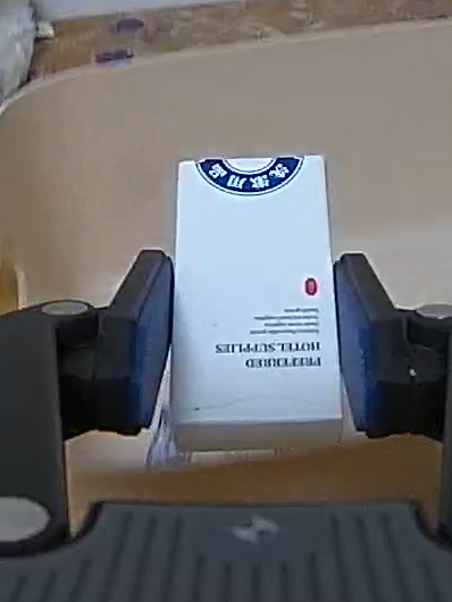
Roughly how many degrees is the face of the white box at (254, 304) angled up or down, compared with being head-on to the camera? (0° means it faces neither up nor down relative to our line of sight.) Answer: 27° up
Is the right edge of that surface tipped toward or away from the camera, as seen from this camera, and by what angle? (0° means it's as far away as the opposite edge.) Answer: 3° toward
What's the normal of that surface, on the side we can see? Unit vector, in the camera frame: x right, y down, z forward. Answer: (-0.08, -0.46, -0.88)
